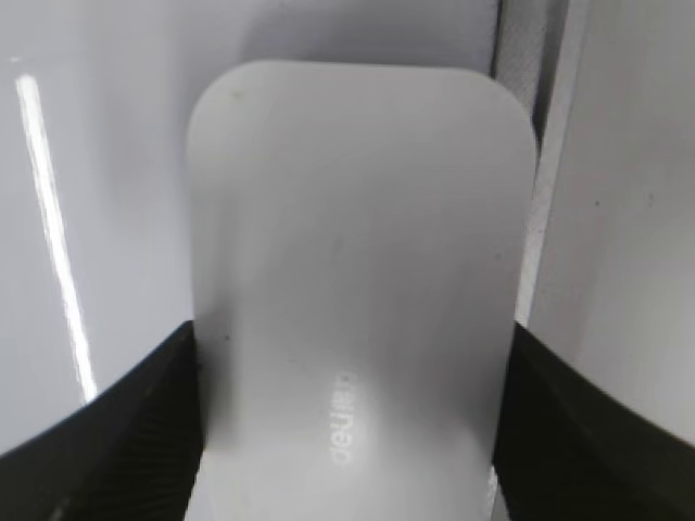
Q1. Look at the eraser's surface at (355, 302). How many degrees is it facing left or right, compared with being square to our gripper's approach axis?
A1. left by 6°

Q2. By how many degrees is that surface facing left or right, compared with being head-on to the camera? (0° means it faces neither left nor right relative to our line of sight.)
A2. left by 4°

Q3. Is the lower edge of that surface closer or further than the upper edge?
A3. further

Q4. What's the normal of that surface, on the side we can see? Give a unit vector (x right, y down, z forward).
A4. x=-0.09, y=0.31, z=-0.95

